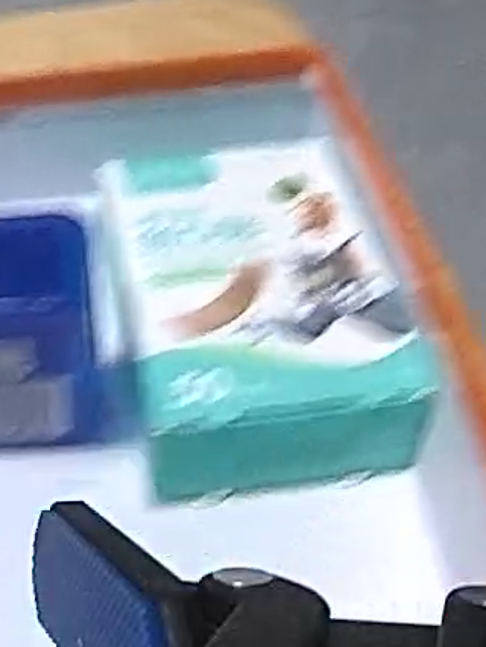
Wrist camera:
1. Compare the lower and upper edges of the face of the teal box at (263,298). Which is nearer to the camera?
lower
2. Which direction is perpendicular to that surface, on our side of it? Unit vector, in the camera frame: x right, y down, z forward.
[0.07, -0.69, -0.72]
